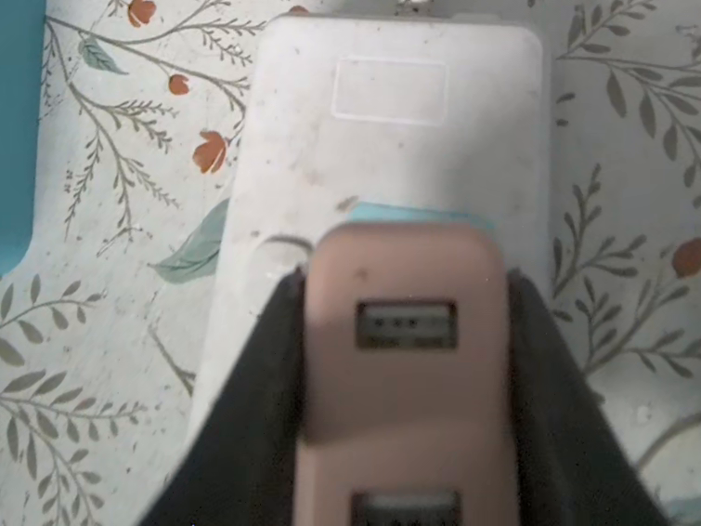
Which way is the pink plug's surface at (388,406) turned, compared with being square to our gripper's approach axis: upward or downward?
Up.
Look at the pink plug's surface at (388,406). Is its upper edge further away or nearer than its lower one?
Nearer.
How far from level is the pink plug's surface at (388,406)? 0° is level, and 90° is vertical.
12°.
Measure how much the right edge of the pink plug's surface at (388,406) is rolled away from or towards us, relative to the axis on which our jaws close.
Towards by 3°.
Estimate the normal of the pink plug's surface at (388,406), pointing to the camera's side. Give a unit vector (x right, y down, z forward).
(-0.12, 0.11, -0.99)
